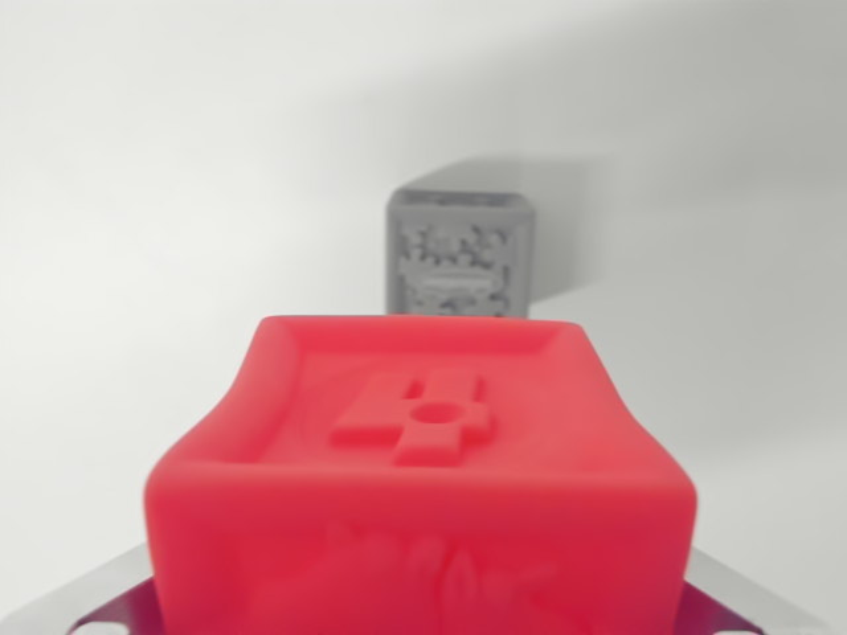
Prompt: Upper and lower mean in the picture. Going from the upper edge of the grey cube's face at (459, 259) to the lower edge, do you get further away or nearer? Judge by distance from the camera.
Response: further away

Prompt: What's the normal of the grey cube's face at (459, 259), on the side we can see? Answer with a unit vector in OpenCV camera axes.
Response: x=-0.04, y=0.28, z=-0.96

